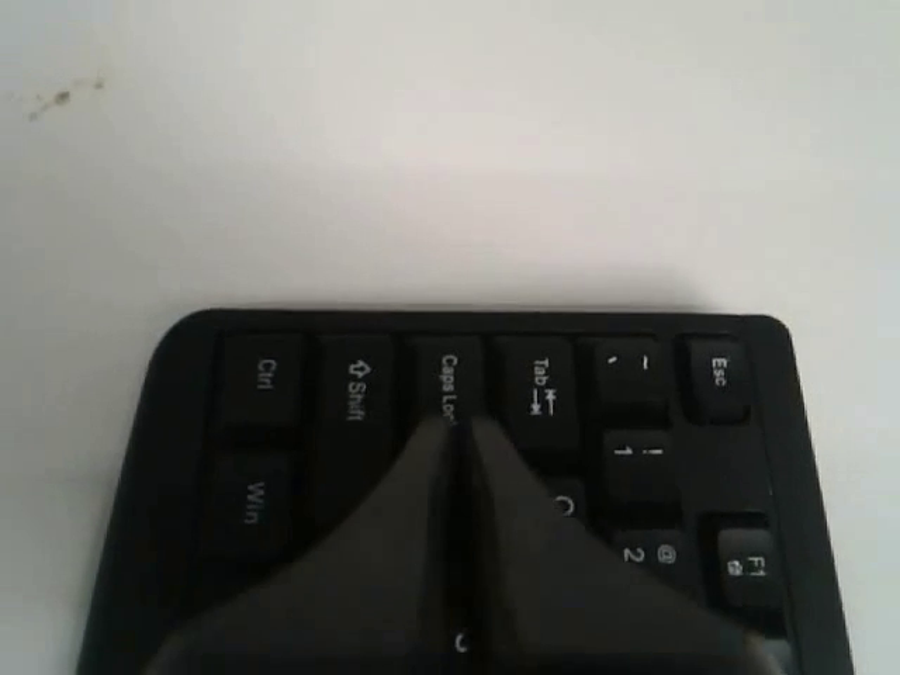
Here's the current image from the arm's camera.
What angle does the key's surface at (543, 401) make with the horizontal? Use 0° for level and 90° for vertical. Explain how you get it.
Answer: Normal (right, down, forward): (0.08, -0.34, -0.94)
Up: (0.07, -0.33, -0.94)
Result: 0 degrees.
